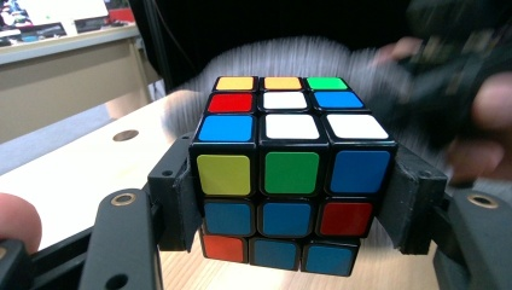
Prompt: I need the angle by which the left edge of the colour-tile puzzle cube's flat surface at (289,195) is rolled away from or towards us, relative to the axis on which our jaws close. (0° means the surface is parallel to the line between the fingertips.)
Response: 2° away.

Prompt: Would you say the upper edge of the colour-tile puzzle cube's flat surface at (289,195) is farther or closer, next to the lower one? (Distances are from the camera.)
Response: Closer.

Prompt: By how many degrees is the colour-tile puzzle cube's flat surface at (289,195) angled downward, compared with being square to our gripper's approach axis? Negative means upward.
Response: 10

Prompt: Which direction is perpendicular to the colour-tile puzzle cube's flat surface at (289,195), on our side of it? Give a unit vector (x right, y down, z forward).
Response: (-0.04, 0.46, -0.89)

